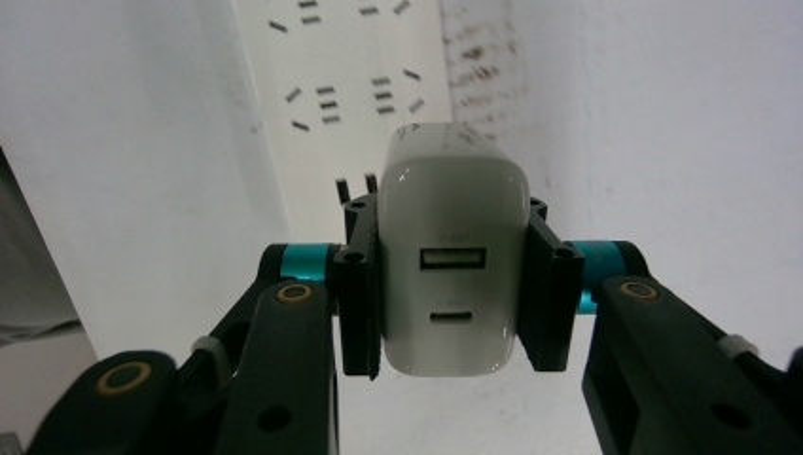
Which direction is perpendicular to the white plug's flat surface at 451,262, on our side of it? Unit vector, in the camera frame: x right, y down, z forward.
[0.01, 0.29, -0.96]
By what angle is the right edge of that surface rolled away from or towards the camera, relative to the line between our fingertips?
0 deg
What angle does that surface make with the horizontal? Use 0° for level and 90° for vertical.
6 deg
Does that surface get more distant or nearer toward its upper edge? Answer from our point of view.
Nearer
